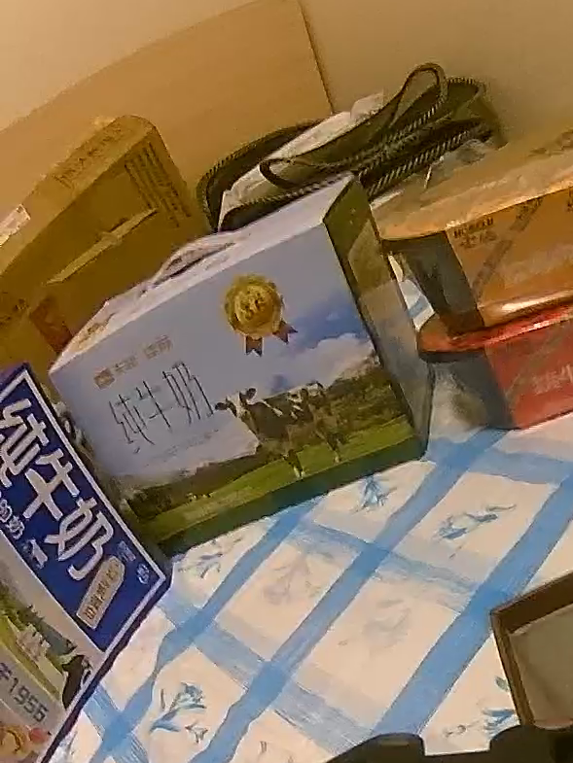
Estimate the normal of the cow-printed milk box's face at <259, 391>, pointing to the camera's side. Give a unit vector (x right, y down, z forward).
[-0.22, 0.45, -0.86]

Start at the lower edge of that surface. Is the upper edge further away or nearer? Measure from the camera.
nearer

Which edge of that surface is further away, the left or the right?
the left edge

